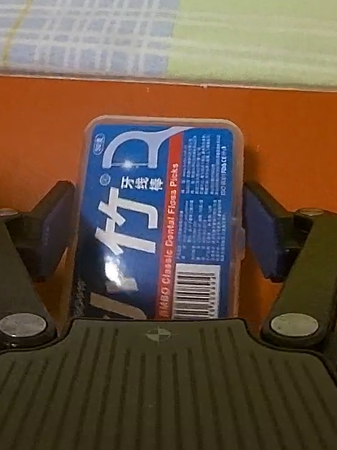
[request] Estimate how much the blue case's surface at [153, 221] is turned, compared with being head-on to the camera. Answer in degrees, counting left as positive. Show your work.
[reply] Normal (right, down, forward): x=-0.07, y=-0.17, z=-0.98
Result: 6
